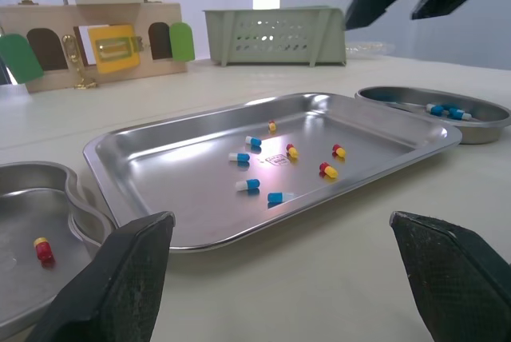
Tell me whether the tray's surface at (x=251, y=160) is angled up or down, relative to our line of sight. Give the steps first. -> Normal (right, down, forward): (-0.03, -0.88, -0.47)
Result: up
